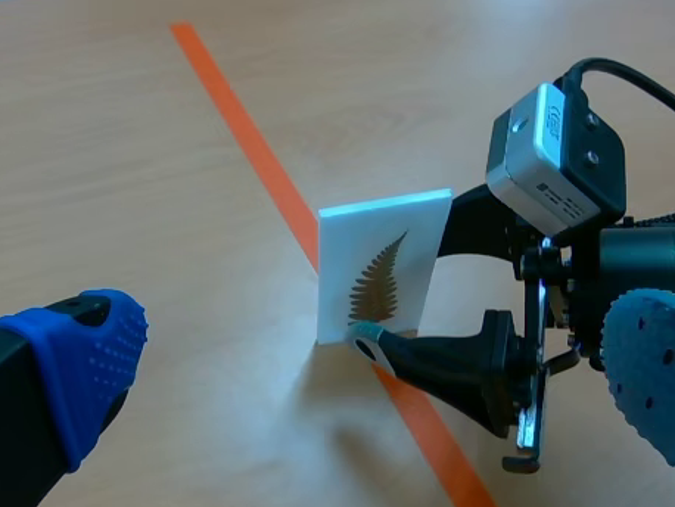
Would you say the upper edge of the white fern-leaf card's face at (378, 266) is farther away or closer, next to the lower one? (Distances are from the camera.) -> Closer
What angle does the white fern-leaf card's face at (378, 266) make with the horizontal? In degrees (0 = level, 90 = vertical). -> 86°
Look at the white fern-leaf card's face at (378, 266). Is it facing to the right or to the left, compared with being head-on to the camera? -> Right
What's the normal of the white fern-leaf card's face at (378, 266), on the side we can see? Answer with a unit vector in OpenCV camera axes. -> [0.20, 0.75, -0.63]
